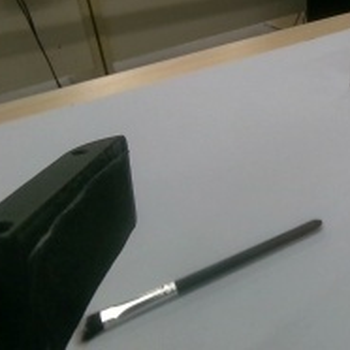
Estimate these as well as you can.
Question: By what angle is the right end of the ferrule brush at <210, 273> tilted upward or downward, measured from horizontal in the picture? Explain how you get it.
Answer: Ends: right <322, 222>; left <79, 333>
Result: up by 25 degrees

